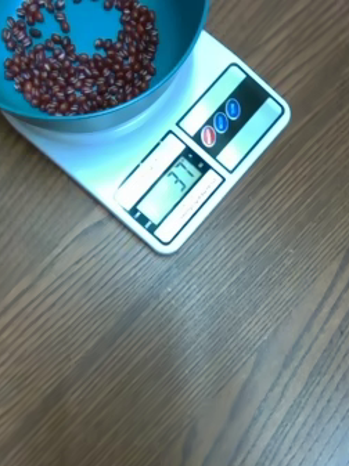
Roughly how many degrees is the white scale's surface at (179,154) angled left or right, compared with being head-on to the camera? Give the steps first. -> Normal (right, down, forward): x=0.14, y=-0.09, z=-0.99
Result: right by 9 degrees
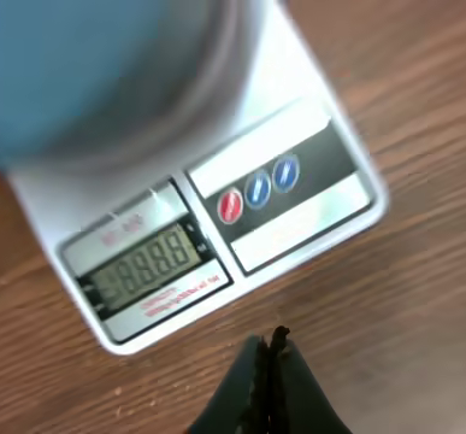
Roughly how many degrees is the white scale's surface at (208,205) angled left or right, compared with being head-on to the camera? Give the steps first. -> Normal (right, down, forward): x=-0.19, y=0.09, z=-0.98
Result: left by 15 degrees
